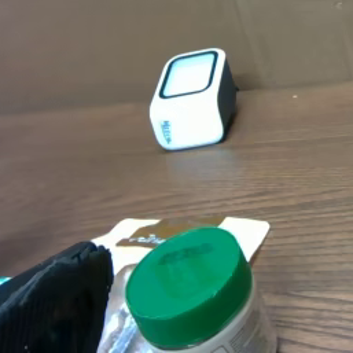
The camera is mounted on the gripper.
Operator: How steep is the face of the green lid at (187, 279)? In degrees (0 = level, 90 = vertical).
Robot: 2 deg
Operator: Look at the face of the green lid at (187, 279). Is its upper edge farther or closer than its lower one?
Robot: Farther
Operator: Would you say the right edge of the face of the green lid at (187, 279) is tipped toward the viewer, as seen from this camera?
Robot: Yes
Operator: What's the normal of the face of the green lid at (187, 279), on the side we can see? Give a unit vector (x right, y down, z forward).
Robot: x=-0.32, y=-0.82, z=-0.47
